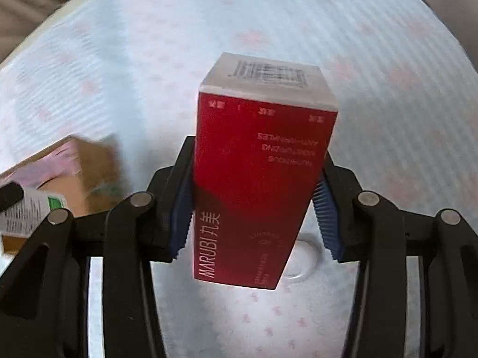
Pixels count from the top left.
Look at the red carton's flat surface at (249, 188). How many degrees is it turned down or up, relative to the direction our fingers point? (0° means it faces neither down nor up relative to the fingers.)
0 degrees

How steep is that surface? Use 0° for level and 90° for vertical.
42 degrees

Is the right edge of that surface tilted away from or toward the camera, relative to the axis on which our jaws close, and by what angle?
5 degrees toward the camera

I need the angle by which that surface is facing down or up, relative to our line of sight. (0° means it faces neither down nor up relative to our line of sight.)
39 degrees down

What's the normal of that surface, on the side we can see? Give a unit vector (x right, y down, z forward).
(-0.12, 0.59, -0.80)

